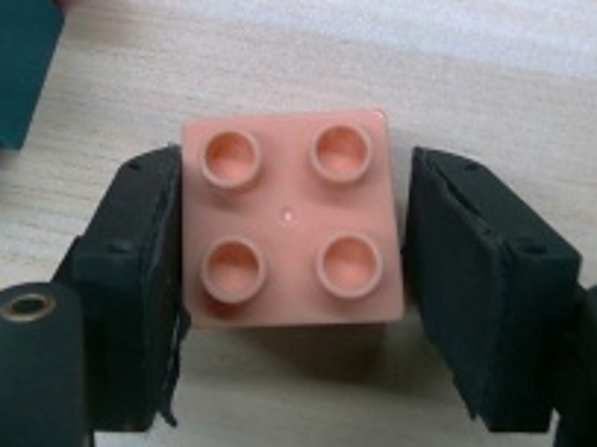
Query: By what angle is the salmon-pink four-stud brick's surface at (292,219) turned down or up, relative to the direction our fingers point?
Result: 37° up.
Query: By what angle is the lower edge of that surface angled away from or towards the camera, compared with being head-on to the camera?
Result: 13° towards.
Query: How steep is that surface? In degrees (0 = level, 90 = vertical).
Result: 4°.
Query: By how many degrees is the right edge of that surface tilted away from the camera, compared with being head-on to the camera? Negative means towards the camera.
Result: -2
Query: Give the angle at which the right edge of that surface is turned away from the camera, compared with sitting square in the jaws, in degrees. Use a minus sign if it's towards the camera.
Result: -6
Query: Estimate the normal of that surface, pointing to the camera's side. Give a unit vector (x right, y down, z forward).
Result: (-0.02, -0.22, -0.98)
